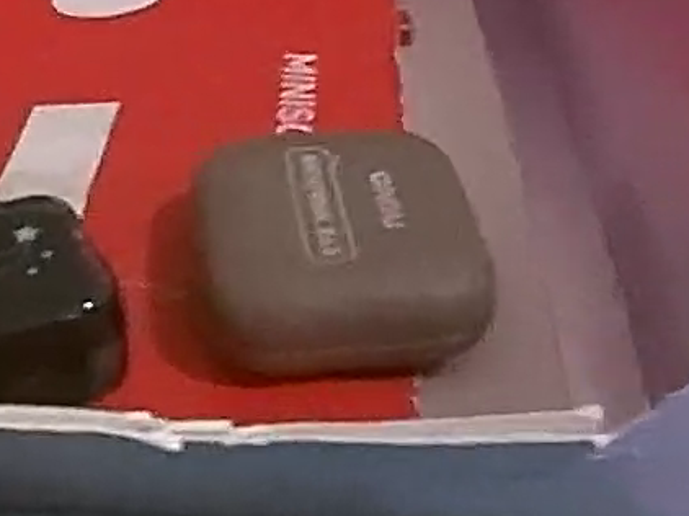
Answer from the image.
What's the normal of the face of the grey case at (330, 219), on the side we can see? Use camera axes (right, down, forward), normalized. x=0.06, y=-0.70, z=-0.71
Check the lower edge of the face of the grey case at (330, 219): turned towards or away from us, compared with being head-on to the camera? Towards
